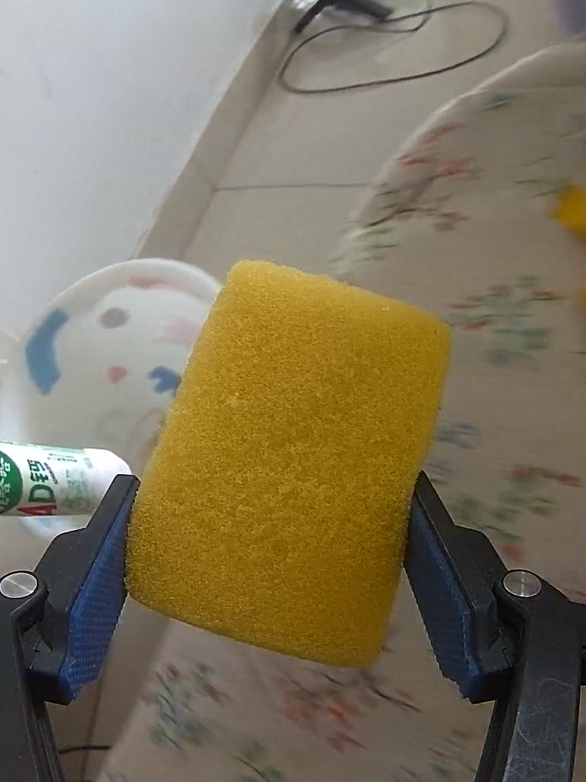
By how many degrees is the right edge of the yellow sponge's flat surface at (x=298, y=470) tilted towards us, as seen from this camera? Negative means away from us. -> -2
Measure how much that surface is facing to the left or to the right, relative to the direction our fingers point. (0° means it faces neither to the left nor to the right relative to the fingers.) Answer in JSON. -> {"direction": "left", "degrees": 2}
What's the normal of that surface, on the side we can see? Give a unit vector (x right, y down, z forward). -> [0.02, -0.22, -0.98]
